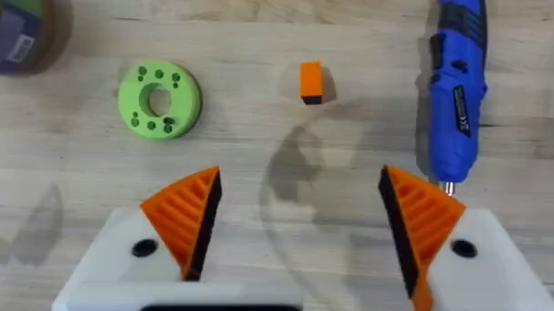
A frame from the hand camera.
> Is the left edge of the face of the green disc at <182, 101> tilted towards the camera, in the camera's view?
No.
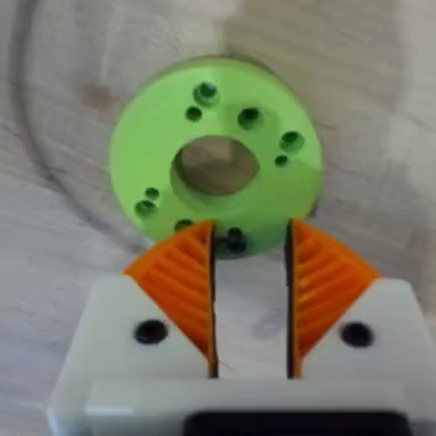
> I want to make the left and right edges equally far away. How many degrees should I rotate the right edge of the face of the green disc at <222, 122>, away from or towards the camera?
Turn it 2° away from the camera.
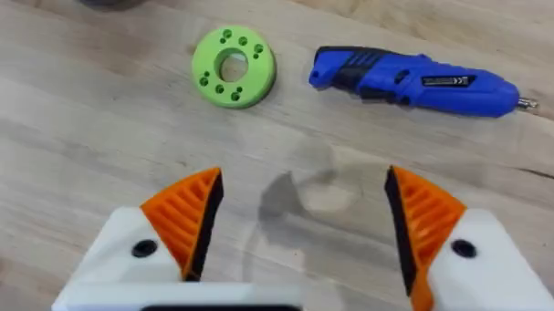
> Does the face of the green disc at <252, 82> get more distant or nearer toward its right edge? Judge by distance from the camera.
Nearer.
